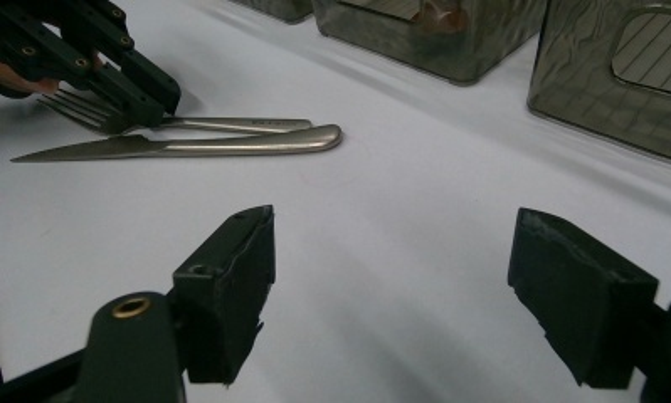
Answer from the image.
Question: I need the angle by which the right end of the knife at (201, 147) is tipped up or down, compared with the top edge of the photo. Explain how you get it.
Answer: Ends: right (342, 141); left (11, 153)
Result: 2 degrees up

